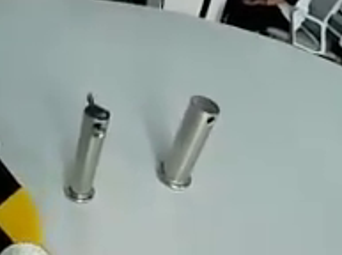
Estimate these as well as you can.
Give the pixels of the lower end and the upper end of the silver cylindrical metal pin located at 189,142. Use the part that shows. 167,185 and 209,99
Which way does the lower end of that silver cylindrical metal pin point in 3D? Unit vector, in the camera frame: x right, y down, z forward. (-0.35, 0.78, 0.52)
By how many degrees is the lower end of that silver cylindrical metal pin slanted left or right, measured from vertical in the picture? 26 degrees left
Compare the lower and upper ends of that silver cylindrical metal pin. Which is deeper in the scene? The lower end
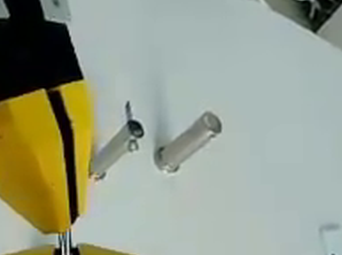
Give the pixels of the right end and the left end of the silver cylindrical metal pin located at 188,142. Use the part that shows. 217,117 and 158,167
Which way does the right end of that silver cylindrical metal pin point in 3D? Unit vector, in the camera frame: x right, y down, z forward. (0.58, -0.53, -0.62)
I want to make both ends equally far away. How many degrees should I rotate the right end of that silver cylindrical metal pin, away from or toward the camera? Turn it 38 degrees away from the camera
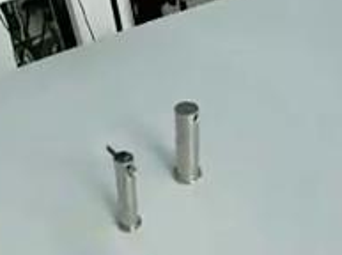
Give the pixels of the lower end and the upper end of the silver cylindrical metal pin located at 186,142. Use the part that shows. 185,183 and 186,101
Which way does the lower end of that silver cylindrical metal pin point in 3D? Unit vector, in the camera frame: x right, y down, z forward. (0.02, 0.86, 0.52)
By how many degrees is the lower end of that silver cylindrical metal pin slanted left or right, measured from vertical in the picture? 1 degree left
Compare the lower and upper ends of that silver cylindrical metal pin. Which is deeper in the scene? The lower end
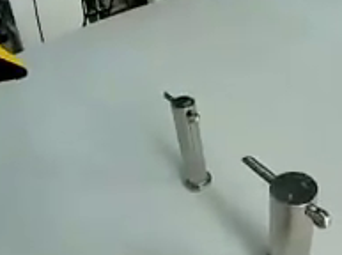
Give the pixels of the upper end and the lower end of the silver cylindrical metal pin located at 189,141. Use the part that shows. 180,91 and 199,190
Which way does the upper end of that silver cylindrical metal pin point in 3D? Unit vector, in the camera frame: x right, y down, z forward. (-0.17, -0.80, -0.58)
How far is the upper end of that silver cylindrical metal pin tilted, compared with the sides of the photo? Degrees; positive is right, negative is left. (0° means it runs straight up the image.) -11
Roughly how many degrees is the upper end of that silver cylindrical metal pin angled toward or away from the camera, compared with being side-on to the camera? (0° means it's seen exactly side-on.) 39 degrees toward the camera
